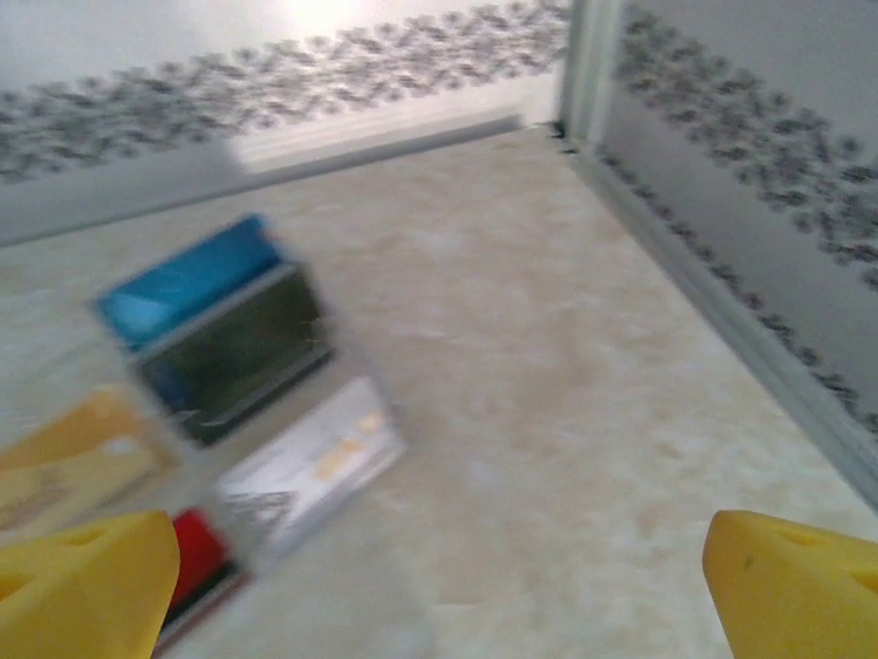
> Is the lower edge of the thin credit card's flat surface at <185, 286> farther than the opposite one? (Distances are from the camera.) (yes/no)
No
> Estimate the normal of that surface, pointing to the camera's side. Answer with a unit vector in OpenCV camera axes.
x=0.39, y=-0.12, z=-0.92
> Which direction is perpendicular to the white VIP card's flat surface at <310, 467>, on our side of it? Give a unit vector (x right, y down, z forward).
x=0.55, y=0.15, z=-0.82
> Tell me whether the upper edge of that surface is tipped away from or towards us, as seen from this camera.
Towards
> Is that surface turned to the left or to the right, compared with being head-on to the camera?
Right
